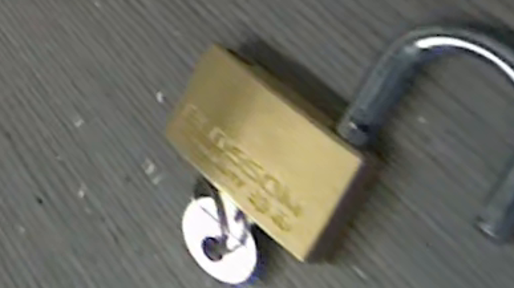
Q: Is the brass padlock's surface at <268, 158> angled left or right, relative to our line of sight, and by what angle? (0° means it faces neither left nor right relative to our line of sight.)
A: 31° left.
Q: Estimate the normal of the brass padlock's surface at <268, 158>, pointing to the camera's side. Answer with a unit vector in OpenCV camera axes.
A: x=-0.52, y=-0.04, z=-0.85
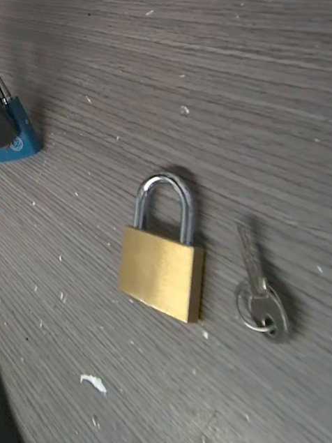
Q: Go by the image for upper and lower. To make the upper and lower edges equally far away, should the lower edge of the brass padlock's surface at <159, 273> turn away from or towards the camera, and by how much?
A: Turn it 1° away from the camera.
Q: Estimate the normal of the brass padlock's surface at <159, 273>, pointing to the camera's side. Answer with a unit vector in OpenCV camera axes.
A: x=-0.59, y=-0.07, z=-0.81
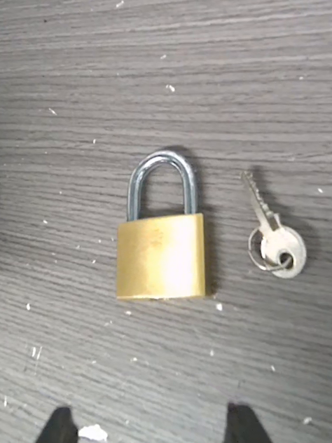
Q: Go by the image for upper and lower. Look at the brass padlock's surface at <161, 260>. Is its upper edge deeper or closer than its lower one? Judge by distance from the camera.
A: Deeper.
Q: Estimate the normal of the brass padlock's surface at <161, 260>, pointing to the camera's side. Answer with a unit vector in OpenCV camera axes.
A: x=-0.43, y=-0.19, z=-0.88
